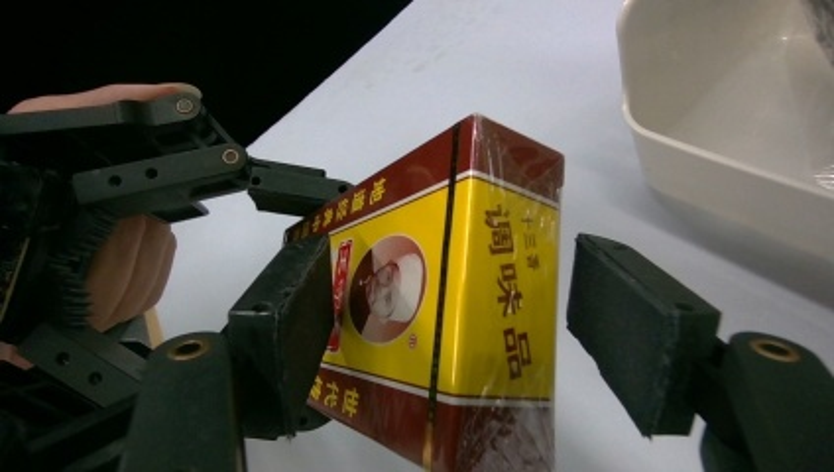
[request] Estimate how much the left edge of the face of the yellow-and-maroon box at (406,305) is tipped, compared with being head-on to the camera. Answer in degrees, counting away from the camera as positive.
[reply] 60
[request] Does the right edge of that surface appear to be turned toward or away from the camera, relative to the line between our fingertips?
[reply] Toward.
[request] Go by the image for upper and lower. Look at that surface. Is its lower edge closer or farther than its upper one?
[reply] Closer.
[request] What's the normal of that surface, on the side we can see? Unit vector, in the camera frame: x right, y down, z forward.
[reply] x=-0.85, y=-0.20, z=-0.49
